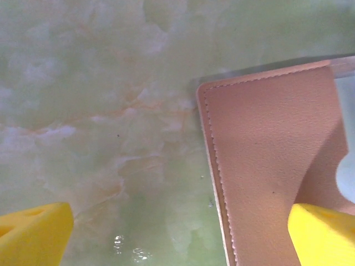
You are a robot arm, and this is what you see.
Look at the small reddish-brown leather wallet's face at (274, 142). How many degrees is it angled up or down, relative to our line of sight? Up by 2 degrees
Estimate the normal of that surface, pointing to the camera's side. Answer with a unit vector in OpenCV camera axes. x=-0.05, y=-0.07, z=-1.00
